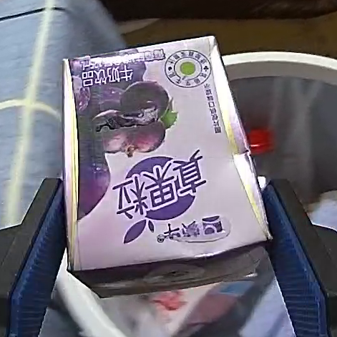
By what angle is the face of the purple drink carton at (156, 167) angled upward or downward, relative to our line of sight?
upward by 26°
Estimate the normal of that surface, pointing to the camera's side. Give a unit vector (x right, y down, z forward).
[-0.04, -0.44, -0.90]
